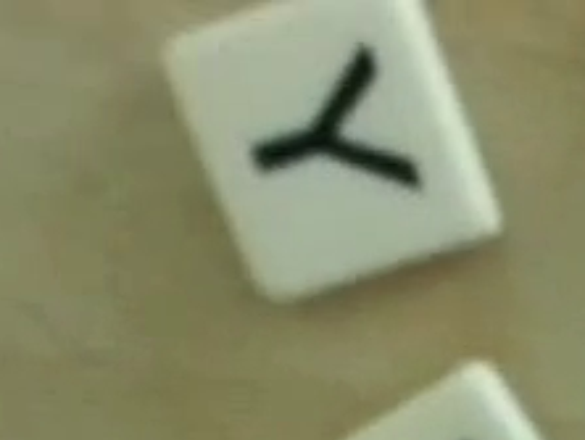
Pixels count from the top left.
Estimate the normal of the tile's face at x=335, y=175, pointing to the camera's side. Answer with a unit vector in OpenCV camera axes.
[-0.33, 0.06, -0.94]

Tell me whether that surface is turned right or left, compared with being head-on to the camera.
Left.

